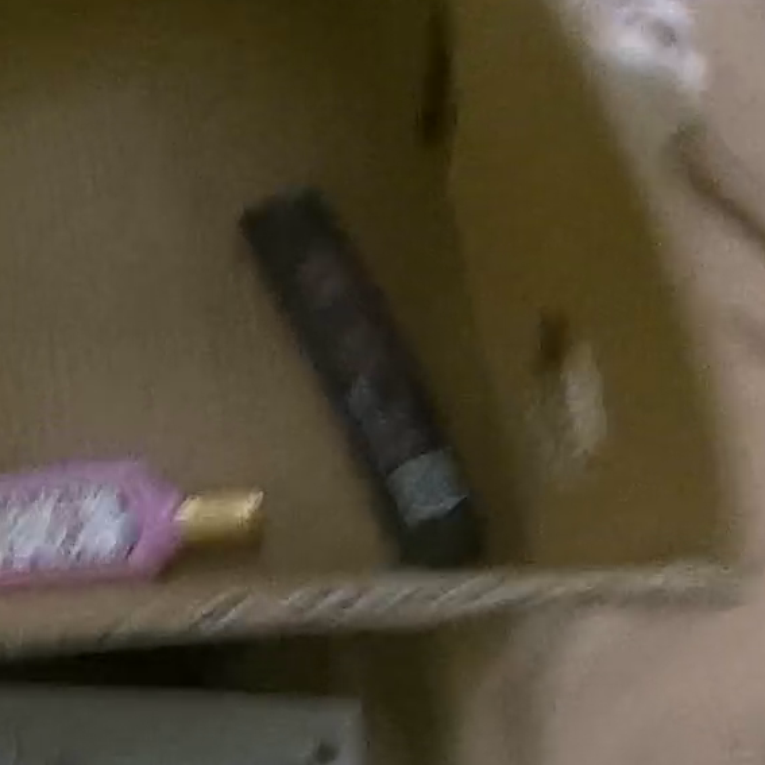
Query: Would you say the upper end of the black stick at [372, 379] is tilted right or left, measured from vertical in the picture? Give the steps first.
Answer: Ends: upper [271, 196]; lower [450, 573]
Result: left
